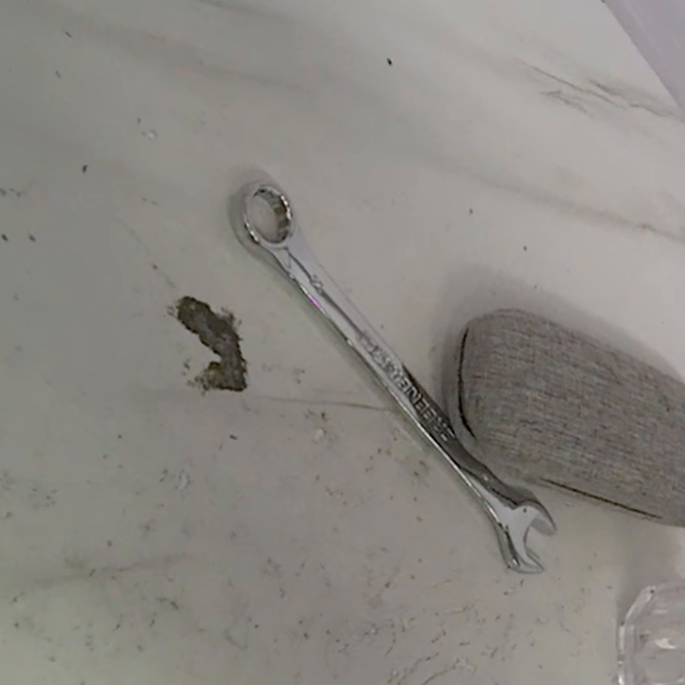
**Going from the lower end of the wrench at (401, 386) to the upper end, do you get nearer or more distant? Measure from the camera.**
nearer

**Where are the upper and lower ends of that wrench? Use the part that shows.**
(239, 195) and (549, 561)

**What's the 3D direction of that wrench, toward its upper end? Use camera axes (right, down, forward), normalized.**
x=-0.66, y=-0.71, z=-0.24

